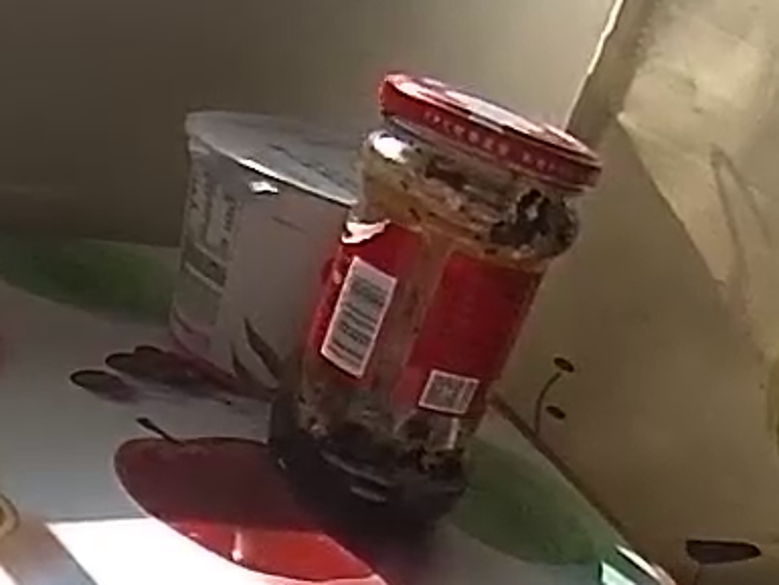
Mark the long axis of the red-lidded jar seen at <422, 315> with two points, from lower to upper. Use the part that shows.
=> <344, 531> and <496, 102>
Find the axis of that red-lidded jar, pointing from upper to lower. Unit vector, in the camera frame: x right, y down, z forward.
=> x=-0.32, y=0.91, z=0.26
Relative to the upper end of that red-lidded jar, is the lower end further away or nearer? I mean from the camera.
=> Further away.
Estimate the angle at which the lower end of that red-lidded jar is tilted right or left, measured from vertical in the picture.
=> Left by 20 degrees.
